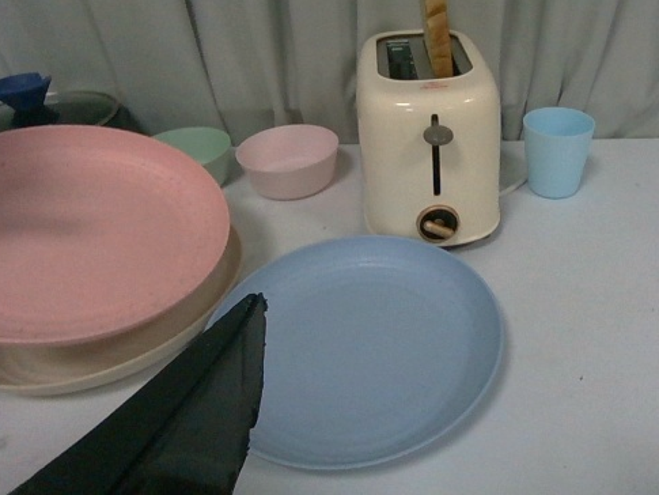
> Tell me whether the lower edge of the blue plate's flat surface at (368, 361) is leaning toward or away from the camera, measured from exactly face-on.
Toward the camera
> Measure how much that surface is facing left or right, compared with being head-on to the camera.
Left by 8°
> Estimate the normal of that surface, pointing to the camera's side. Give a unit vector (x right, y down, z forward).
x=-0.14, y=-0.78, z=-0.60
